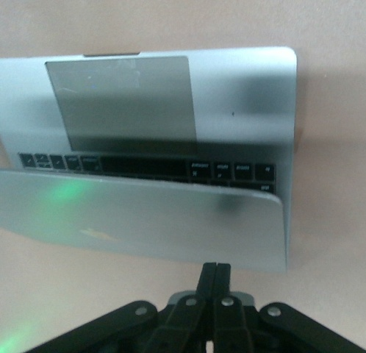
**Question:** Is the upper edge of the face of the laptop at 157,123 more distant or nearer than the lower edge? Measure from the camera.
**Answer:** nearer

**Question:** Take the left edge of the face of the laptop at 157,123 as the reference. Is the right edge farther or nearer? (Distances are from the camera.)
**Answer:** nearer

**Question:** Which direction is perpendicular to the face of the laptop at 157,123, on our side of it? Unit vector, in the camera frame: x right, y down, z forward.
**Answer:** (-0.38, 0.41, -0.83)

